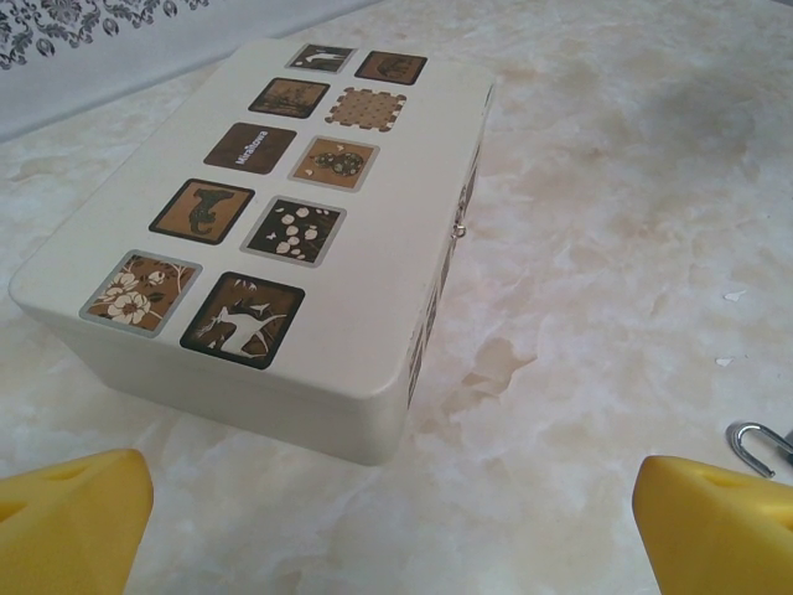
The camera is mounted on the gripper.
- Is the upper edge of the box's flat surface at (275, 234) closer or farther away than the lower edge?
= farther away
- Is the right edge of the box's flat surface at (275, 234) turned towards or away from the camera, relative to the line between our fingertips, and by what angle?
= towards by 1 deg
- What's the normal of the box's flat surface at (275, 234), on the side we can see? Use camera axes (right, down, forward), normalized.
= [-0.01, -0.60, -0.80]
